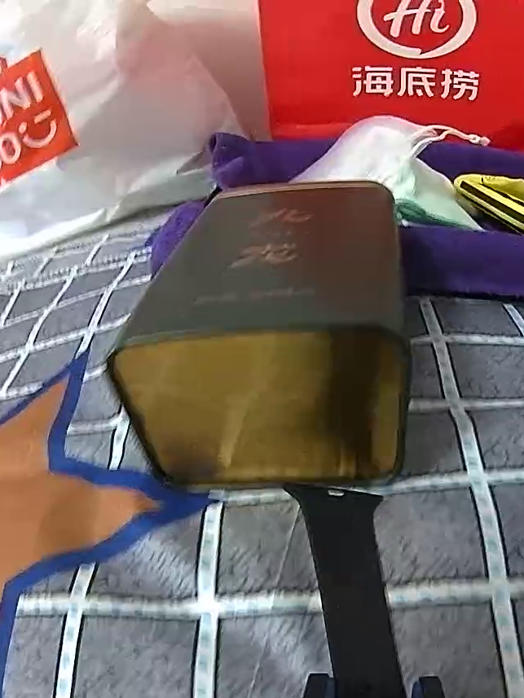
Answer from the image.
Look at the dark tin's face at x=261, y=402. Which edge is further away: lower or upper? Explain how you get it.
Normal (right, down, forward): [-0.14, 0.61, -0.78]
Result: Lower.
